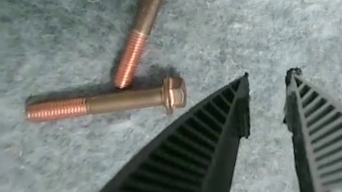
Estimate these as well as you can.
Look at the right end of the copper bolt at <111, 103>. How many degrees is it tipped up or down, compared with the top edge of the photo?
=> Up by 7 degrees.
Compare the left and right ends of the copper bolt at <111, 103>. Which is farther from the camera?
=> Left.
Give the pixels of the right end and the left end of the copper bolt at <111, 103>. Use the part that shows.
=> <186, 93> and <25, 113>
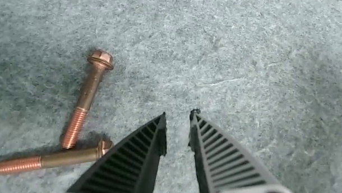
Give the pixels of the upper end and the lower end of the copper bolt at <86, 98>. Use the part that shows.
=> <104, 51> and <66, 148>
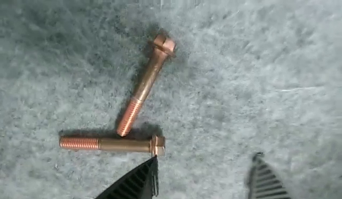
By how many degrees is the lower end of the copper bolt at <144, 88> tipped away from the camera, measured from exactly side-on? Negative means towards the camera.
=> 6
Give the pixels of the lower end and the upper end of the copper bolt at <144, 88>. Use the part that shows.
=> <120, 135> and <168, 37>
